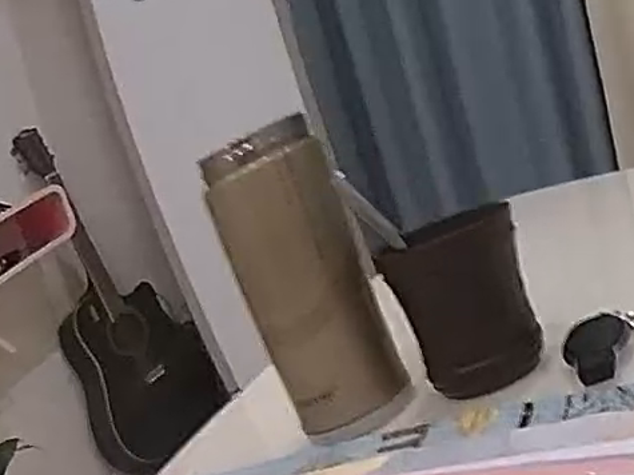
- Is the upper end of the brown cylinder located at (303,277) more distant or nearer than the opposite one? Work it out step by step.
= Ends: upper (254,131); lower (361,423)
Axis, lower to upper (right, down, forward): (-0.37, -0.92, -0.10)
Result: nearer
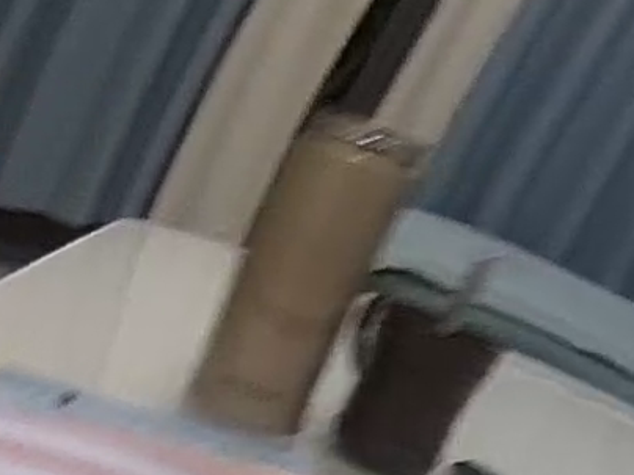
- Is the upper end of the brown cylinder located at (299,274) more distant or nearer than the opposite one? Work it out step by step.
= Ends: upper (365,121); lower (242,430)
Axis, lower to upper (right, down, forward): (0.33, -0.93, -0.12)
Result: nearer
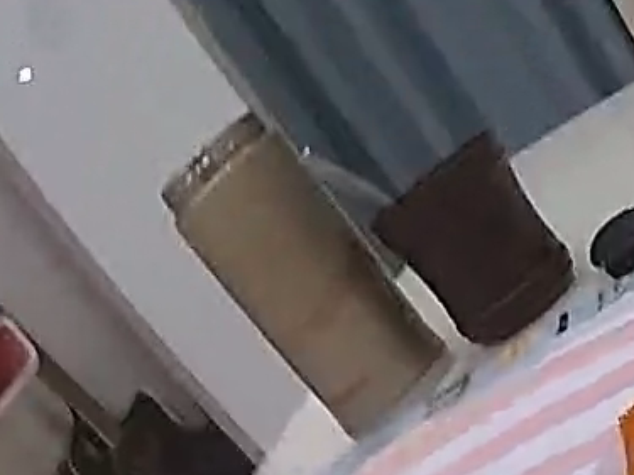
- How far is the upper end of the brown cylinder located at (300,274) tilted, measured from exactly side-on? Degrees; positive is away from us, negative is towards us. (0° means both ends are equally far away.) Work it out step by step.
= Ends: upper (204,147); lower (403,400)
Axis, lower to upper (right, down, forward): (-0.64, -0.77, -0.06)
Result: -5
